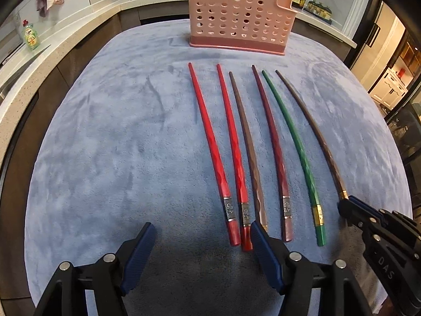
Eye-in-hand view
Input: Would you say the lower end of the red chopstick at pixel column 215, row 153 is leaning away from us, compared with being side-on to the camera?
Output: No.
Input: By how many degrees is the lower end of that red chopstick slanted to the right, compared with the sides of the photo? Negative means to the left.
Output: 14
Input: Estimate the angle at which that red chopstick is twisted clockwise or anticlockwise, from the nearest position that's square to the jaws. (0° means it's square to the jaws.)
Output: Anticlockwise by 13°.
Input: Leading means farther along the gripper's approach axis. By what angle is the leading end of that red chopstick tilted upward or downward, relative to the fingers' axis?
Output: Upward by 53°.
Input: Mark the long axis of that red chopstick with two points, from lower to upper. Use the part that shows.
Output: column 236, row 245 and column 189, row 62
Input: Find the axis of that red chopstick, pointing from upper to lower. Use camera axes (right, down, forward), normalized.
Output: x=0.21, y=0.87, z=-0.45
